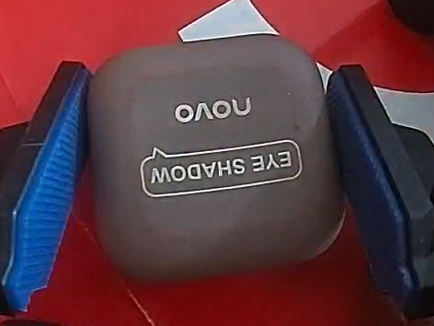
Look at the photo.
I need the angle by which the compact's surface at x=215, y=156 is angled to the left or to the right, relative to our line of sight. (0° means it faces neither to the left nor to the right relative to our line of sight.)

6 degrees to the right

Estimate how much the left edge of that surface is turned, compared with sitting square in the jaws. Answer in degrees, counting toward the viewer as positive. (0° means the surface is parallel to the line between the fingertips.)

4

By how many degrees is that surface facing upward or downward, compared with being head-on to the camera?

10 degrees upward

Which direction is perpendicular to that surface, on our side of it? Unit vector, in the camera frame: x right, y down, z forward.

x=0.10, y=-0.17, z=-0.98

